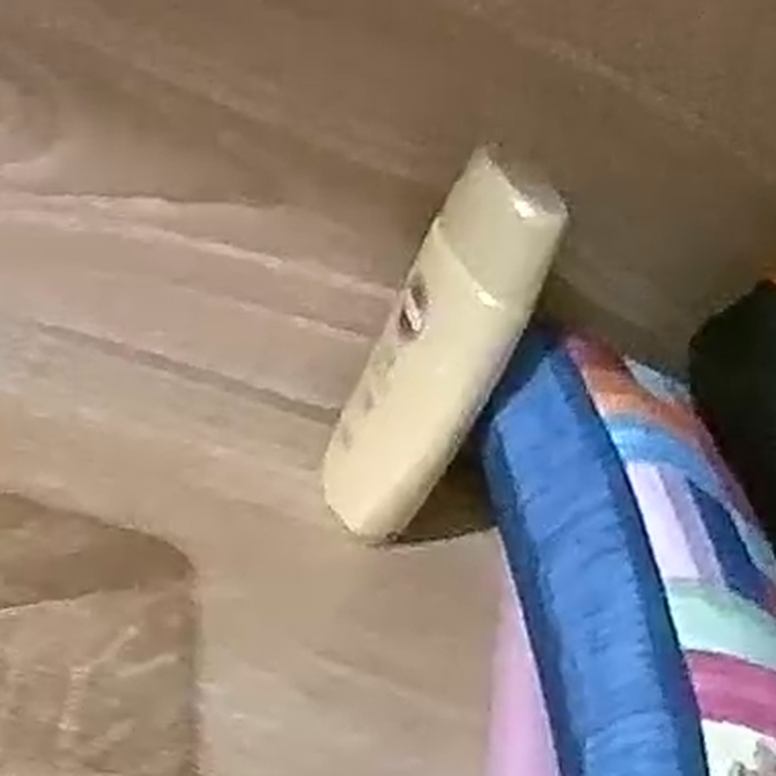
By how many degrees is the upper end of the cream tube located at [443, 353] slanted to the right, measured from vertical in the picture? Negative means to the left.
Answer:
27
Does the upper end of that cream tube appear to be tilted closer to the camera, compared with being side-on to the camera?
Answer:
yes
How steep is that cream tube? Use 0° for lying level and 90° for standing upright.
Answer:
89°
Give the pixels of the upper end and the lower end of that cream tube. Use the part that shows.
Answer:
[528, 173] and [346, 528]
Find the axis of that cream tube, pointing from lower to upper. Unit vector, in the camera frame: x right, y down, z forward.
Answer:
(0.44, -0.78, -0.45)
